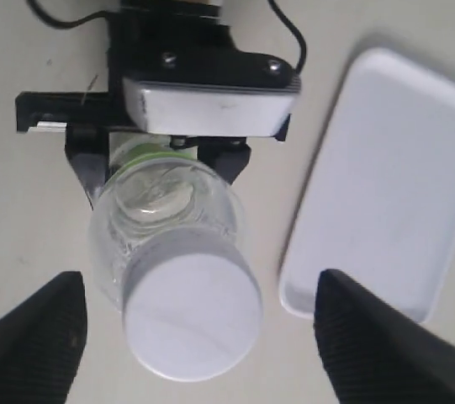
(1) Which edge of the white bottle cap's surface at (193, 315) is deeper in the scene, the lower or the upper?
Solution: the lower edge
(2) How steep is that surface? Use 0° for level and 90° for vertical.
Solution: 6 degrees
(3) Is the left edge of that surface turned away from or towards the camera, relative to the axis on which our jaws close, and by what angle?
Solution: towards the camera by 13 degrees
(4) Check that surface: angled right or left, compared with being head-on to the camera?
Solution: right
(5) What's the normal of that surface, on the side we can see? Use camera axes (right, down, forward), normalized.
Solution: [0.30, 0.17, -0.94]
